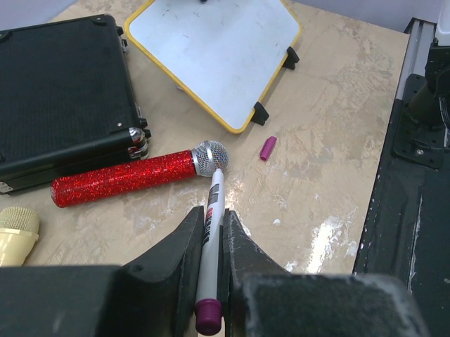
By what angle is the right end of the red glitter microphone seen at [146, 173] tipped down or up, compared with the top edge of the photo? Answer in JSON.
{"direction": "up", "degrees": 14}
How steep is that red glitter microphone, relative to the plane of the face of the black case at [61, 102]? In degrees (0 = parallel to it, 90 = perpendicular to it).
3 degrees
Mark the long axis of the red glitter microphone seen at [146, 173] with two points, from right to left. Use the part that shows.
[227, 153] and [51, 197]
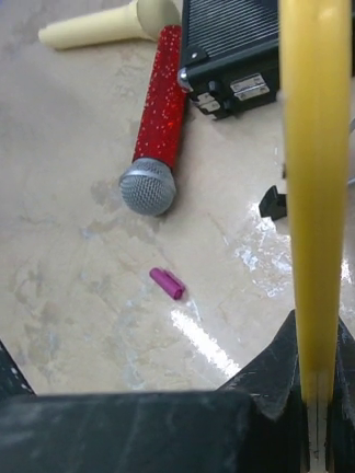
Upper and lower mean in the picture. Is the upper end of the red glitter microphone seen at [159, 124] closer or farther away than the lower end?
farther away
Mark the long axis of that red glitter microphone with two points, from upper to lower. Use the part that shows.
[175, 24] and [146, 215]
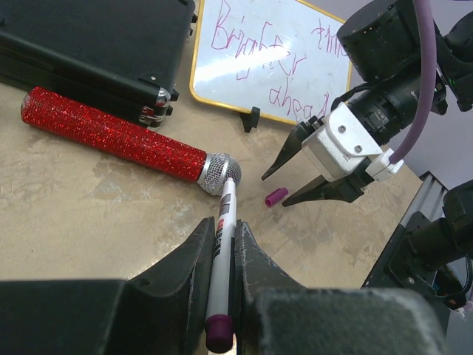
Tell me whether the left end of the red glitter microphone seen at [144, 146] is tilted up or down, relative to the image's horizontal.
up
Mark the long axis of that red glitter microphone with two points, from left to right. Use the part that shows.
[23, 102] and [239, 181]
